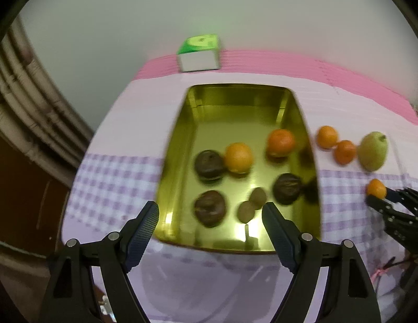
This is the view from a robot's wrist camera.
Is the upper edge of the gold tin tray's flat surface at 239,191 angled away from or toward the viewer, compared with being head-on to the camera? Away
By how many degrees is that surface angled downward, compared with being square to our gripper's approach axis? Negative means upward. -44
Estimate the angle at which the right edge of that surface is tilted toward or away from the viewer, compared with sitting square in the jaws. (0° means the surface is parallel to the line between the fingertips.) 7° toward
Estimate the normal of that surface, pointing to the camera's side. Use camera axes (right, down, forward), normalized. x=-0.11, y=-0.47, z=-0.88
